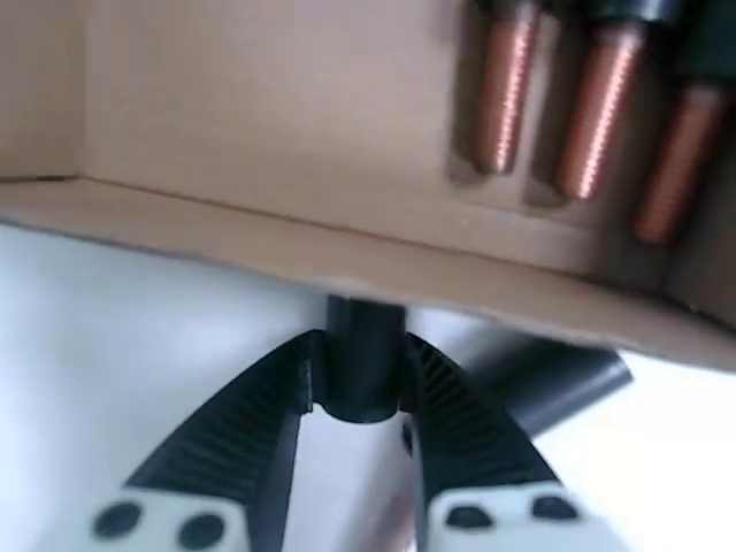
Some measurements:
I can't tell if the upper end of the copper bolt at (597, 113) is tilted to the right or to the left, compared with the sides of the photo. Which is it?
Right
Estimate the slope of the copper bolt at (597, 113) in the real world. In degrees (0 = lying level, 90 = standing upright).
1 degree
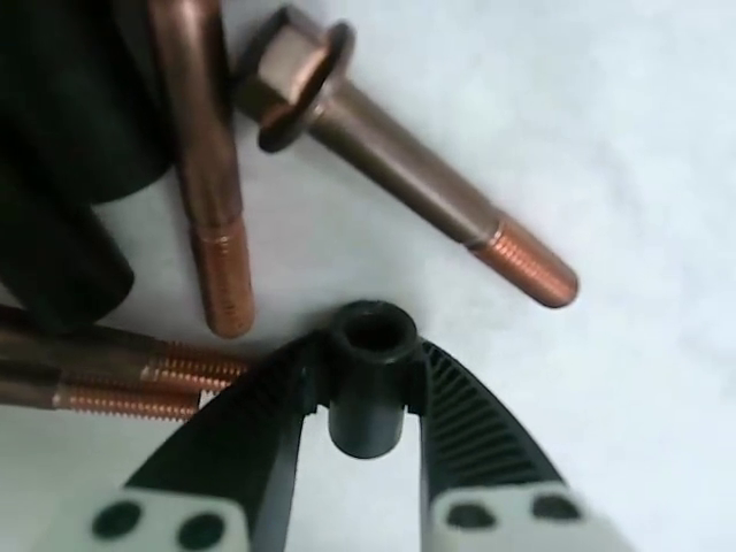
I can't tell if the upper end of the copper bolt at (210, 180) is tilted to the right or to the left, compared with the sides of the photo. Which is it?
Left
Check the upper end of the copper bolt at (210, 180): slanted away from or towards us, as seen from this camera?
Towards
